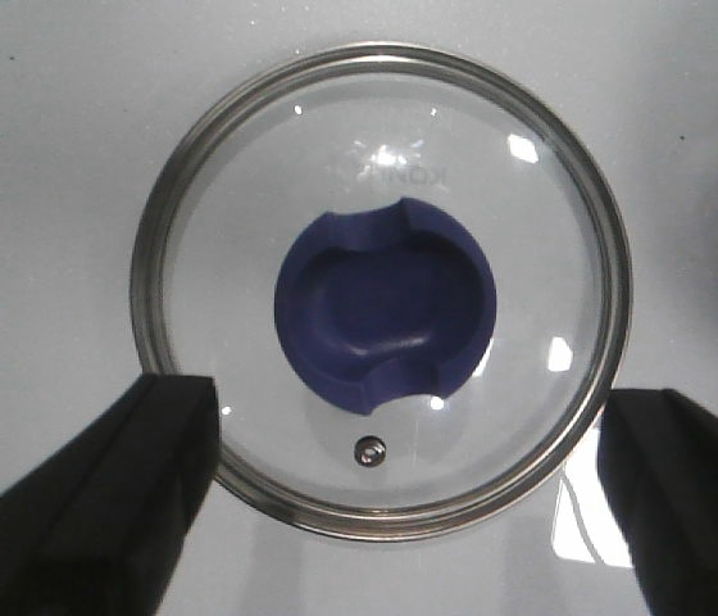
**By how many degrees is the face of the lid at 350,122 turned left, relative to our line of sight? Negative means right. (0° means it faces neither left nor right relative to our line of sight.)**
4

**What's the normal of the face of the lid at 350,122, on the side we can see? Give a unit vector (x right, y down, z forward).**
[-0.05, 0.07, -1.00]

